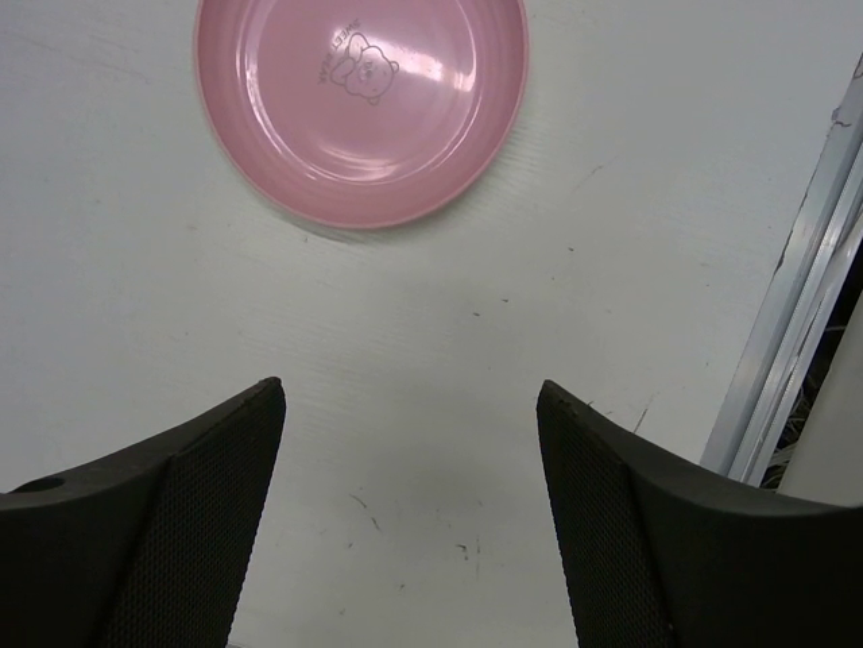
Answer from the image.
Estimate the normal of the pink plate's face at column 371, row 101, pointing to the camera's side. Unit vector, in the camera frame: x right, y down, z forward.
x=0.01, y=0.14, z=-0.99

